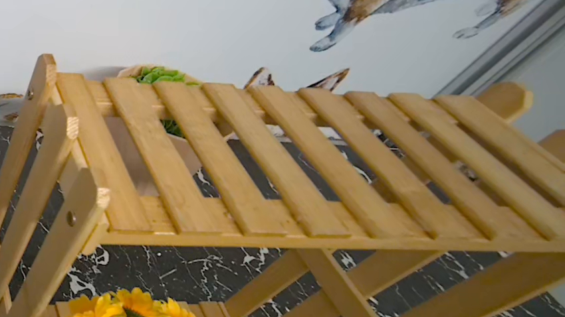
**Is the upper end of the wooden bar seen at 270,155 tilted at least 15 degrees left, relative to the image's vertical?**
Yes.

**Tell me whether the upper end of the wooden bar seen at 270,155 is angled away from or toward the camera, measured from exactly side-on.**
Away from the camera.

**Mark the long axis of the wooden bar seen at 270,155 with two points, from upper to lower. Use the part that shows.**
214,79 and 334,241

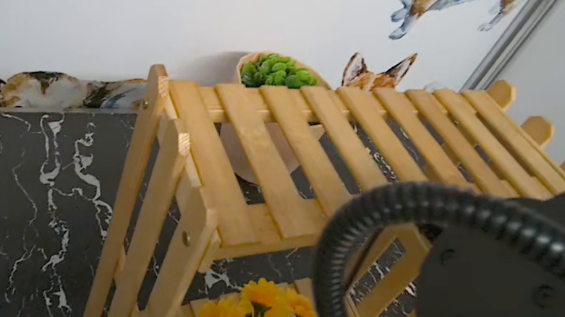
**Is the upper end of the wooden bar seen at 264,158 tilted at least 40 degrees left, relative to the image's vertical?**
No.

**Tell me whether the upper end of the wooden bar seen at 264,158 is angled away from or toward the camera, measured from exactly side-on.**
Away from the camera.

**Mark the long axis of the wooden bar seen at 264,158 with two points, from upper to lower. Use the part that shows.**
231,79 and 299,239

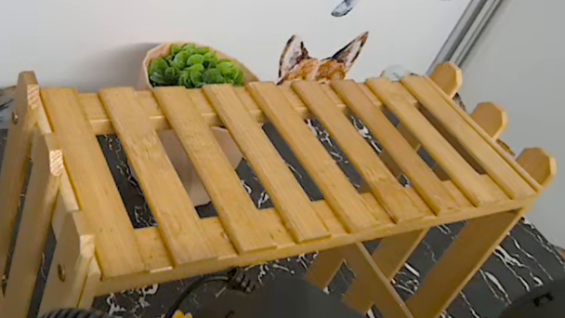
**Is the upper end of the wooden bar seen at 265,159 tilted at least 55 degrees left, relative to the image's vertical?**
No.

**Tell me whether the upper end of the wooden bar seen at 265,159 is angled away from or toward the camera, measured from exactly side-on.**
Away from the camera.

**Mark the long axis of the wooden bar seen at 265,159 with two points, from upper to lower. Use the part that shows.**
219,79 and 315,243

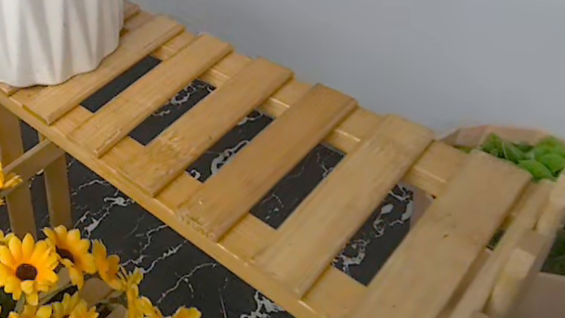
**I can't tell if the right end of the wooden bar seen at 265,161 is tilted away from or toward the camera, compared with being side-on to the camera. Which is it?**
Away from the camera.

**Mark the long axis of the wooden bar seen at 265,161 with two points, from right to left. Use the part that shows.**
342,88 and 191,231

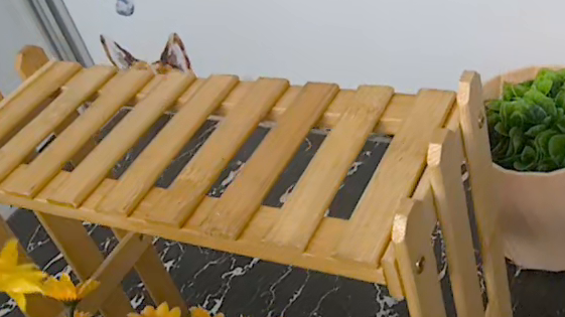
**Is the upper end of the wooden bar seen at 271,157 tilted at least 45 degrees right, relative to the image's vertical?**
No.

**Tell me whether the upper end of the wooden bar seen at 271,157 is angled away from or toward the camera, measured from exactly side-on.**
Away from the camera.

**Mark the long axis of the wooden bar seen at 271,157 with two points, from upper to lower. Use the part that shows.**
327,78 and 213,240

